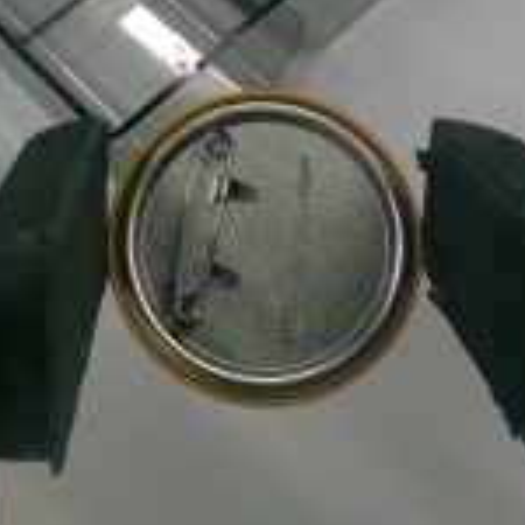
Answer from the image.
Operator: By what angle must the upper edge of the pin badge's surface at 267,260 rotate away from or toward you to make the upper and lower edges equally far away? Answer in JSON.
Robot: {"turn": "toward", "degrees": 6}
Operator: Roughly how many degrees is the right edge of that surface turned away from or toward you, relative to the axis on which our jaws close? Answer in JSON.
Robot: {"direction": "toward", "degrees": 1}
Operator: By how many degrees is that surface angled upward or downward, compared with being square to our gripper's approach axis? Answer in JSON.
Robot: {"direction": "up", "degrees": 33}
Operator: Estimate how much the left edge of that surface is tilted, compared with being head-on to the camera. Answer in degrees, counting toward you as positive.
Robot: 5
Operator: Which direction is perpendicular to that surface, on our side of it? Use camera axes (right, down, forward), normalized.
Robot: x=0.08, y=-0.09, z=-0.99
